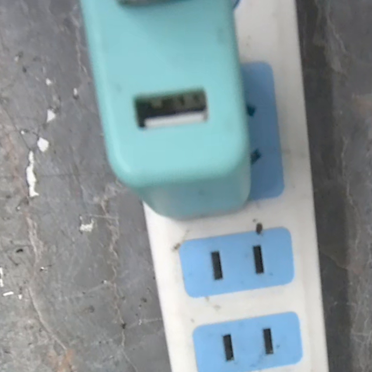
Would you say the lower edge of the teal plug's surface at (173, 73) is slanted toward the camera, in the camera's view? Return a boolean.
True
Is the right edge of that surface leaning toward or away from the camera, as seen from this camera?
Toward
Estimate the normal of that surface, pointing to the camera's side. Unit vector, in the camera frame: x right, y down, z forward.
(-0.12, -0.13, -0.98)
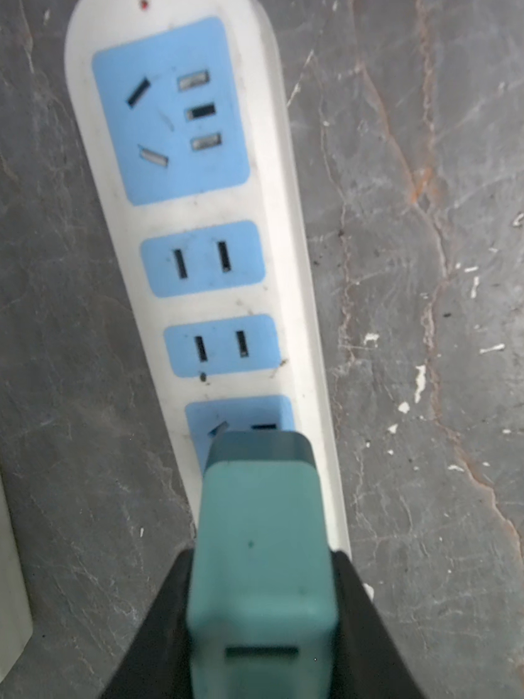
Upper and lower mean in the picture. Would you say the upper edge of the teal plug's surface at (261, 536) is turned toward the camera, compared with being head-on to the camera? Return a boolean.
False
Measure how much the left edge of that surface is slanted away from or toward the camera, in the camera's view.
4 degrees away
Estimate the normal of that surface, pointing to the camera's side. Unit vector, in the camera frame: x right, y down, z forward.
(-0.05, -0.85, -0.53)
